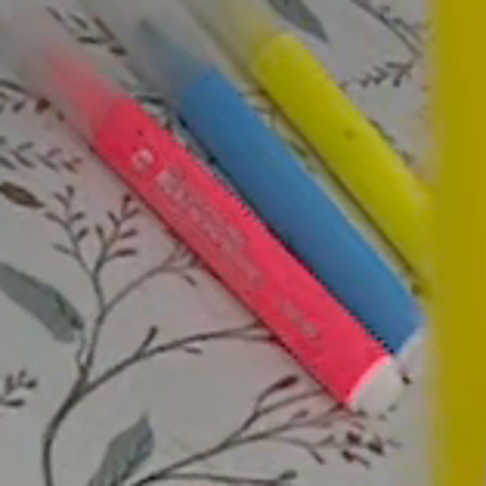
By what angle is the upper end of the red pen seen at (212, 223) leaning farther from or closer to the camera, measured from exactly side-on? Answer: 28° farther from the camera
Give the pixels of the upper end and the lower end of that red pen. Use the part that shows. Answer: (29, 39) and (384, 397)
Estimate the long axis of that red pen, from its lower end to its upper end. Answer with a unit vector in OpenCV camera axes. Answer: [-0.64, -0.61, 0.46]
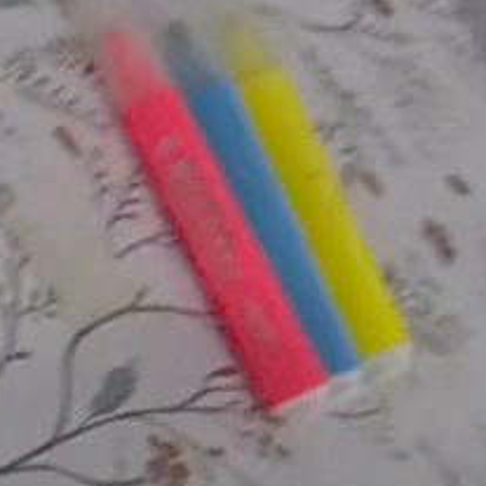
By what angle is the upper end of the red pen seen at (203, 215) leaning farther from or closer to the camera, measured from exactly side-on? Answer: 16° farther from the camera
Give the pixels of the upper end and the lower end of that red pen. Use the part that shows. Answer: (109, 31) and (299, 401)
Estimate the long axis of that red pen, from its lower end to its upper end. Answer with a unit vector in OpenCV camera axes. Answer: [-0.45, -0.86, 0.25]
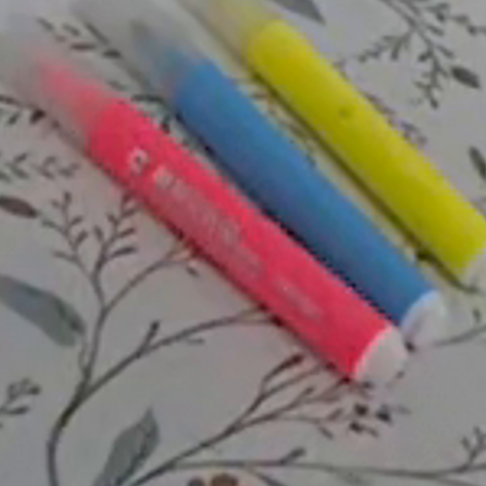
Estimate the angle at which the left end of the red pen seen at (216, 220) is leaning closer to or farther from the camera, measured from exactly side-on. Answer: 27° farther from the camera
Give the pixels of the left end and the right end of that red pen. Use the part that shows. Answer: (31, 59) and (393, 374)
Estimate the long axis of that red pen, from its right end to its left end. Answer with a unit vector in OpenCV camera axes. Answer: [-0.68, -0.58, 0.44]
